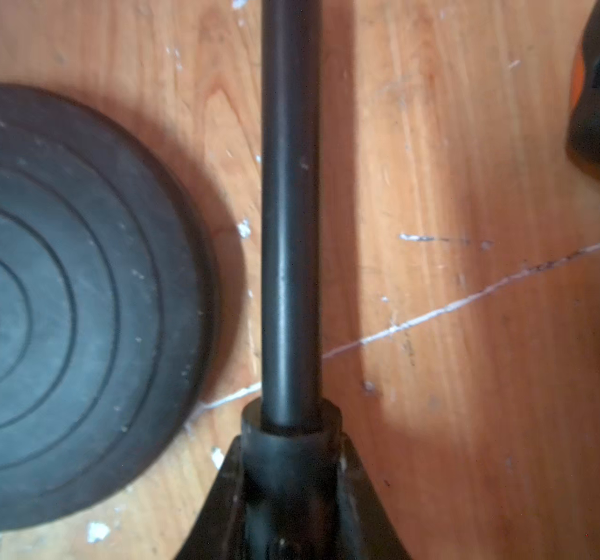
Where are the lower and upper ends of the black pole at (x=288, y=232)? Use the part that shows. (x=287, y=433) and (x=290, y=0)
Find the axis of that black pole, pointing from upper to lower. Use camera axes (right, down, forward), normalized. x=-0.01, y=1.00, z=0.00
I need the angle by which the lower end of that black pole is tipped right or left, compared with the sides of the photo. 0 degrees
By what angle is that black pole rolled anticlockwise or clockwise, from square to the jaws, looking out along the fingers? 0 degrees
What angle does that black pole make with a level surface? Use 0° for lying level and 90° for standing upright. 4 degrees
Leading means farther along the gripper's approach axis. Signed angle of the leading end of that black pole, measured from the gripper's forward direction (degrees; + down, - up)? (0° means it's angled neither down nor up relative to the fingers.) -62
